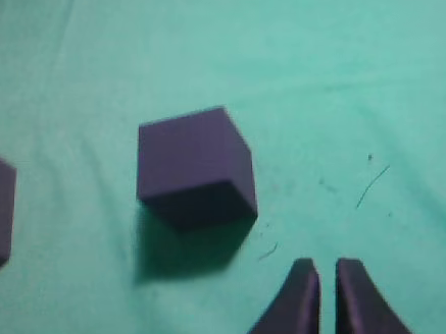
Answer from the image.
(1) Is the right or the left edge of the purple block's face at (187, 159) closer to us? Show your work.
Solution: Normal (right, down, forward): x=-0.33, y=-0.53, z=-0.78
Result: right
